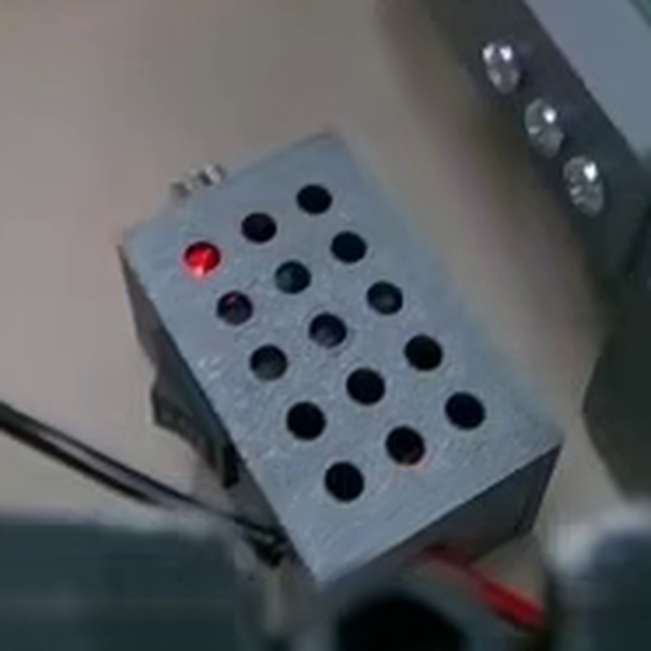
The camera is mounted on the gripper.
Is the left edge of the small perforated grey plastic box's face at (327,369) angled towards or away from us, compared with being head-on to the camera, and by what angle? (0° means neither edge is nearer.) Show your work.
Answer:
Normal (right, down, forward): [0.11, -0.45, -0.89]
Result: 7 degrees towards us
